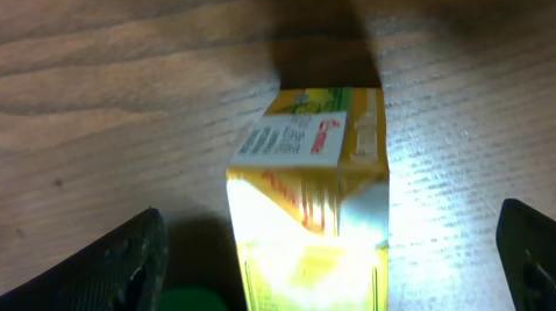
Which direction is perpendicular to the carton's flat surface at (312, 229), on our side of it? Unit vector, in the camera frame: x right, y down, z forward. [-0.24, 0.45, -0.86]
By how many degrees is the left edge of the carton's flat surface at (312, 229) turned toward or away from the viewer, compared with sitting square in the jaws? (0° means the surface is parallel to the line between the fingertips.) Away by 7°.
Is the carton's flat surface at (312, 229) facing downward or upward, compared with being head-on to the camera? Down.
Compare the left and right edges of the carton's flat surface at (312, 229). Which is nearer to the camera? Right.
